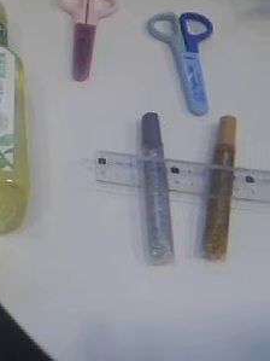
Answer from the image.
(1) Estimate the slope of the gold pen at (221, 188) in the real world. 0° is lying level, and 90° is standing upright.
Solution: 0°
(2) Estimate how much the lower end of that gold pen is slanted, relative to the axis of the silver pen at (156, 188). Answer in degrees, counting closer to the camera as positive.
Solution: 4
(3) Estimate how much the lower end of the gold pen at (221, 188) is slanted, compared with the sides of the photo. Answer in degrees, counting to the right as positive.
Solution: -6
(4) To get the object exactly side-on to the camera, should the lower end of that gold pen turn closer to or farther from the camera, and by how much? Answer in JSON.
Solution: {"turn": "farther", "degrees": 42}
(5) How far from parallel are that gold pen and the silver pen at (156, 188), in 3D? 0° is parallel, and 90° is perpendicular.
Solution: 12°
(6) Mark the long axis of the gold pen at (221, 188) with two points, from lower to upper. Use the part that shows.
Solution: (213, 260) and (229, 116)
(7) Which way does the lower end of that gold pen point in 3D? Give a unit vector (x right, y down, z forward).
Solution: [-0.15, 0.74, -0.65]
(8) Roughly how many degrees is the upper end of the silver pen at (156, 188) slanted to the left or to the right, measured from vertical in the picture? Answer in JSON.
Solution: {"direction": "left", "degrees": 5}
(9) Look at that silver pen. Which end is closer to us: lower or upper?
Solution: lower
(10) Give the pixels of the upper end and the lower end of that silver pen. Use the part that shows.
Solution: (149, 112) and (163, 265)
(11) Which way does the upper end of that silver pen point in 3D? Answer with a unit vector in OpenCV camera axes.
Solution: [-0.04, -0.78, 0.62]
